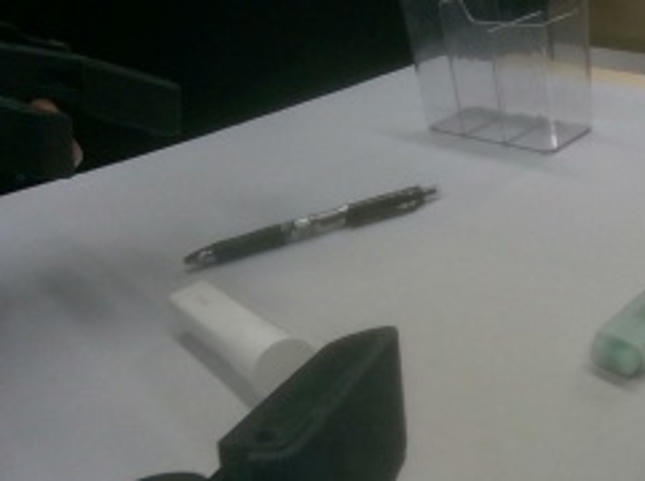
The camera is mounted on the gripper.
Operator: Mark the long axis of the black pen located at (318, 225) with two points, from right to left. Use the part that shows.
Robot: (437, 191) and (183, 262)
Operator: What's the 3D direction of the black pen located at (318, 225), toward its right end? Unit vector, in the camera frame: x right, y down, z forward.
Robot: (0.95, -0.31, 0.01)
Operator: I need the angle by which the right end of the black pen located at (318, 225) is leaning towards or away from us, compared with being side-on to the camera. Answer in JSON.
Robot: {"direction": "away", "degrees": 1}
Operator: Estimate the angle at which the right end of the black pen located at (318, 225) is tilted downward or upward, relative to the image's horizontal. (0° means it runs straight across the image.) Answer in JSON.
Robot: {"direction": "up", "degrees": 16}
